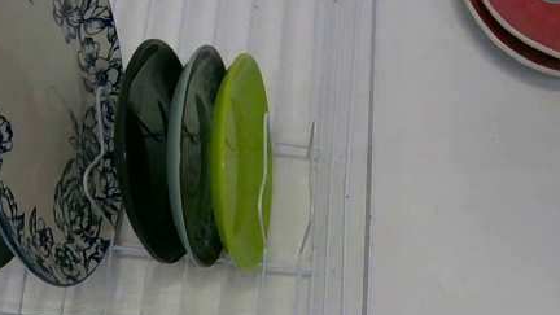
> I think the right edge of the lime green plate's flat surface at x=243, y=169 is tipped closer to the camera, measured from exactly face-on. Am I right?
no
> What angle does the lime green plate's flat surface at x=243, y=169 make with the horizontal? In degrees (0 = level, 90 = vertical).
68 deg
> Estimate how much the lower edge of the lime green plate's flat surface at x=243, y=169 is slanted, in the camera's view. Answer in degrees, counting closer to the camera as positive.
-2
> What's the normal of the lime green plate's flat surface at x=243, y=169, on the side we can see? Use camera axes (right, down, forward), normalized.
[0.97, 0.02, -0.25]
